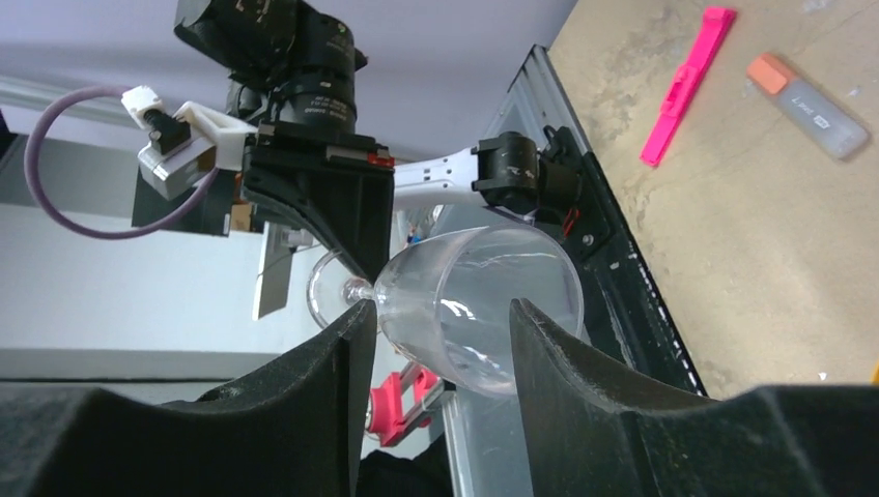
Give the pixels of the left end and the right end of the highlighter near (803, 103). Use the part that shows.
(754, 59) and (855, 150)

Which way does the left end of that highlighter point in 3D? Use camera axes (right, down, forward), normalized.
(-0.20, -0.78, 0.59)

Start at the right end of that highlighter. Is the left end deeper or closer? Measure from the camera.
Deeper

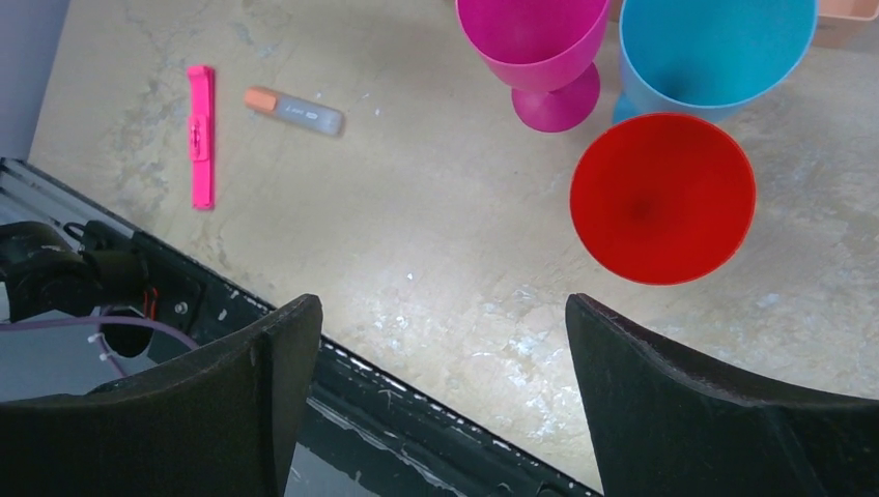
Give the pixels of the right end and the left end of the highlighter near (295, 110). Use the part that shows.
(342, 126) and (244, 94)

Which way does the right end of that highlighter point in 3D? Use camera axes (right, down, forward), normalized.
(0.90, 0.34, -0.25)

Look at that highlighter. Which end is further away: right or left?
The left end

